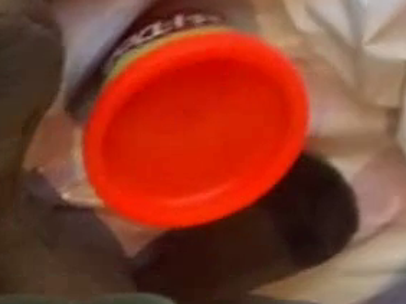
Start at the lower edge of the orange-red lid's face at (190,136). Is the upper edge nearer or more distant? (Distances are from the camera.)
Nearer
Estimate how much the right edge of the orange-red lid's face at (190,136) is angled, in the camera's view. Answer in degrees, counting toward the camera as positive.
-10
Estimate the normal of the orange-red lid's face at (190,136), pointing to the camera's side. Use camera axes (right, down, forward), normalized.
(0.17, 0.33, -0.93)
